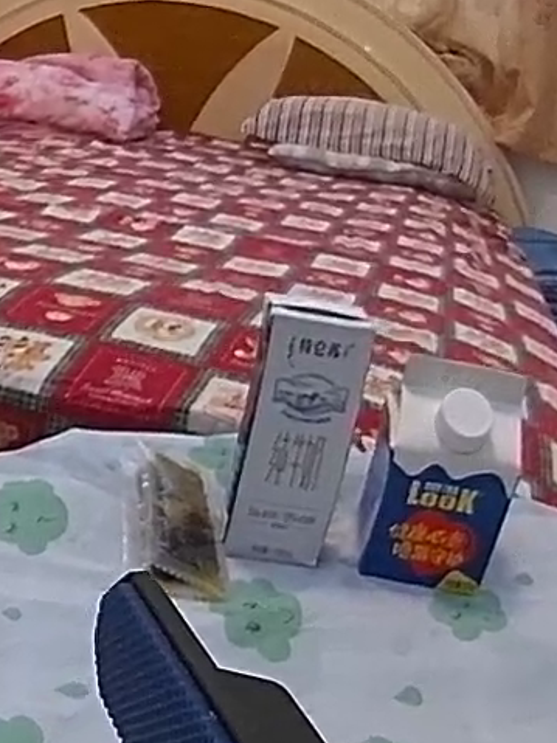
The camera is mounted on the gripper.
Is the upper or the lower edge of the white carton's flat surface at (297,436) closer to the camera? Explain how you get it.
Normal (right, down, forward): [0.11, 0.31, -0.94]
Result: Upper.

